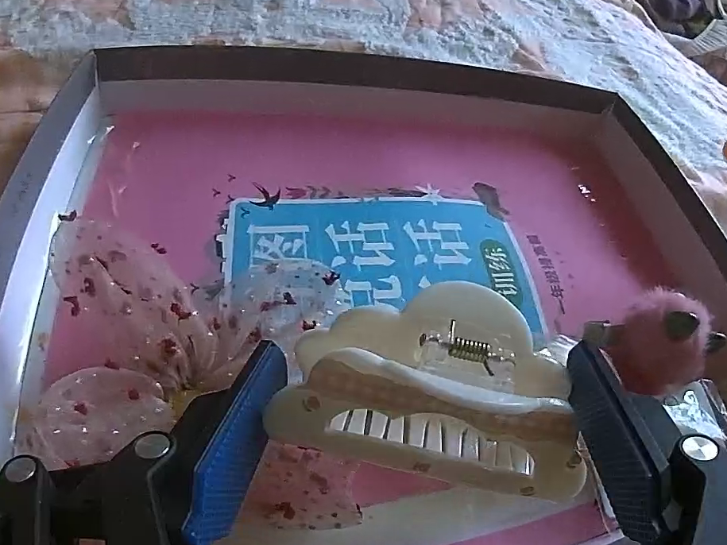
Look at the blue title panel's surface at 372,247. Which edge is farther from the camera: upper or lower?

the upper edge

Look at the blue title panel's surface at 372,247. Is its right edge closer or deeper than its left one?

deeper

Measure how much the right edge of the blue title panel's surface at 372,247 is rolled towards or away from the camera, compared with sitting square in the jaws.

12° away from the camera

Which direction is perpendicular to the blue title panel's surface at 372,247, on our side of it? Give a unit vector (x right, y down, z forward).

[0.13, -0.61, -0.78]

